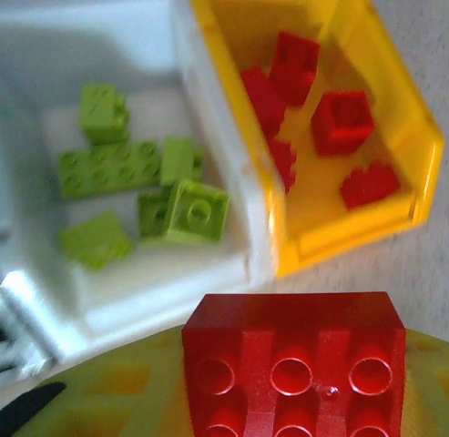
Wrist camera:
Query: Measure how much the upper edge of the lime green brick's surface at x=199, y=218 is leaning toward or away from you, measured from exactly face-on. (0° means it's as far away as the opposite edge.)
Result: Away by 6°
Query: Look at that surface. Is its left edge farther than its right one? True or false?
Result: False
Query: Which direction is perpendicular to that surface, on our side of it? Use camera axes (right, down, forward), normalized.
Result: [0.27, -0.11, -0.96]
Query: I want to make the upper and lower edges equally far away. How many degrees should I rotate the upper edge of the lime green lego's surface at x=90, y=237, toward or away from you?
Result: Turn it toward me by 15°
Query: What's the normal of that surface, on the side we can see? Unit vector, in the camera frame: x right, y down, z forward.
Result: [0.06, -0.29, -0.96]
